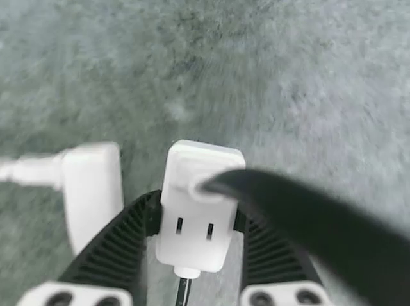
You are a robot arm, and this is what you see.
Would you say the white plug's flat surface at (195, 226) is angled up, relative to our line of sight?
nope
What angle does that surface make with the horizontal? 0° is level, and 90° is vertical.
15°
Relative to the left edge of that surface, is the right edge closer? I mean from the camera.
yep
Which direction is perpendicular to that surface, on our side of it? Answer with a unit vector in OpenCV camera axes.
[-0.11, 0.16, -0.98]
